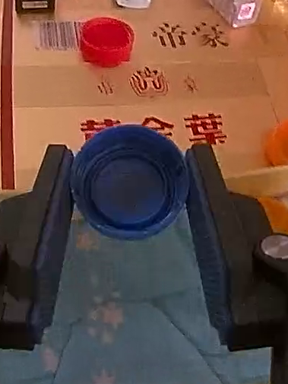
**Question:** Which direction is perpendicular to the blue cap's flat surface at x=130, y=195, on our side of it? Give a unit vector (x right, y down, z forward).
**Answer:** x=0.11, y=-0.06, z=-0.99

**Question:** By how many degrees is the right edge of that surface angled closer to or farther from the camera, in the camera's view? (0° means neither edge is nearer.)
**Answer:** 4° farther from the camera

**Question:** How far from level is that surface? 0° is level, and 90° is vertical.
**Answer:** 24°

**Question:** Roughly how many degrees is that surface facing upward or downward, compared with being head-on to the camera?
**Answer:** 3° upward

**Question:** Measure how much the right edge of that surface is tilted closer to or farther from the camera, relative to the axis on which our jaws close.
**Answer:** 4° farther from the camera

